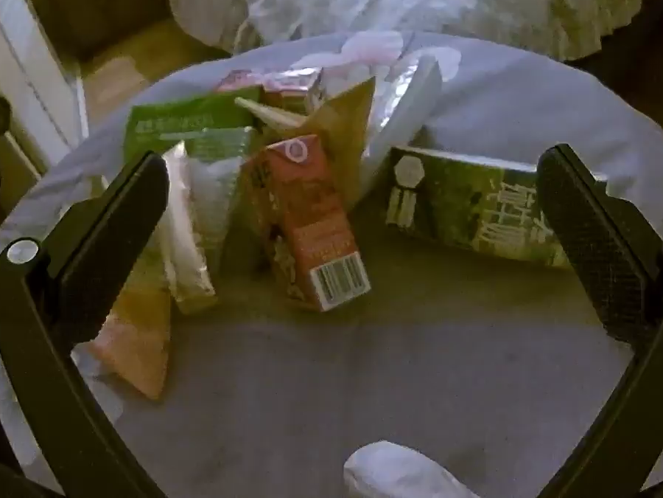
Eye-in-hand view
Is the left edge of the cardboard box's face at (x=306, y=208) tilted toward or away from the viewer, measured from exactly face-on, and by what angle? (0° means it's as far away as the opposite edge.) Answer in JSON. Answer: {"direction": "toward", "degrees": 12}
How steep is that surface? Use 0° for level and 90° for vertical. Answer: 43°.
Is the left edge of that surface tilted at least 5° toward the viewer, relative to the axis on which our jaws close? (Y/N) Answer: Y
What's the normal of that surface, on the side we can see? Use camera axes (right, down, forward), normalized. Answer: [0.26, -0.04, -0.97]
